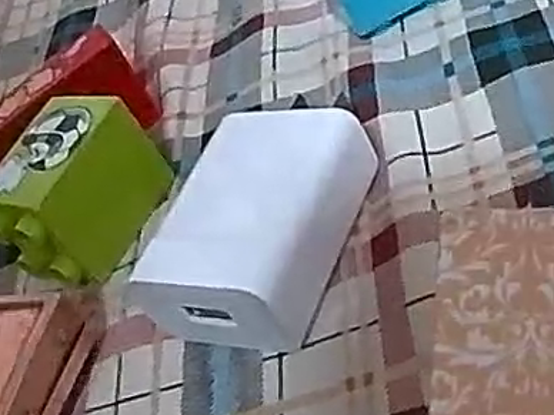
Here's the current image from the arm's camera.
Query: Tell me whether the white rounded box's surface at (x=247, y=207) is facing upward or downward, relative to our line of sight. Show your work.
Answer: Normal (right, down, forward): x=-0.40, y=-0.66, z=-0.64
Result: Upward
